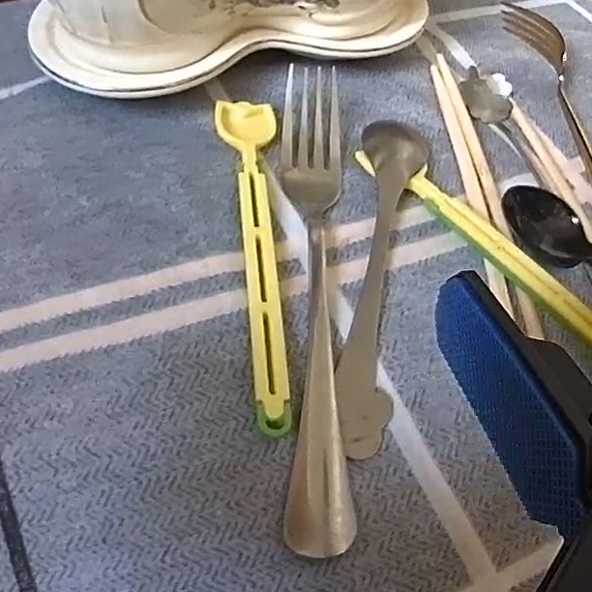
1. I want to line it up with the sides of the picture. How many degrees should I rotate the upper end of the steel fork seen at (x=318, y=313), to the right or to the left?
turn it right by 2 degrees
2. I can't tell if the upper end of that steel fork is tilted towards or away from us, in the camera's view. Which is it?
away
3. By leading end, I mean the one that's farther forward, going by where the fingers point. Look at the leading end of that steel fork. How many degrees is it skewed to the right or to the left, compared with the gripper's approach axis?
right by 6 degrees
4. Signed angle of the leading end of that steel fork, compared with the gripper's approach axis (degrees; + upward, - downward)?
28
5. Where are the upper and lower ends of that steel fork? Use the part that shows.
(x=304, y=64) and (x=318, y=557)
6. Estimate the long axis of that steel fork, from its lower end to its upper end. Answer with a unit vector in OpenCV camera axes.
x=-0.02, y=-0.86, z=0.50
